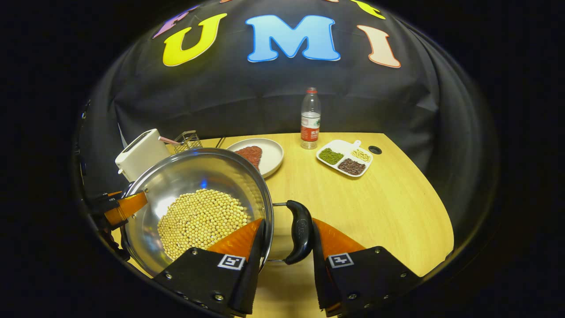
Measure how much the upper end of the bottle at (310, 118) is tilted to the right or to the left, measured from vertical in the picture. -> 3° right
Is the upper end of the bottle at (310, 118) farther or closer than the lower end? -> closer
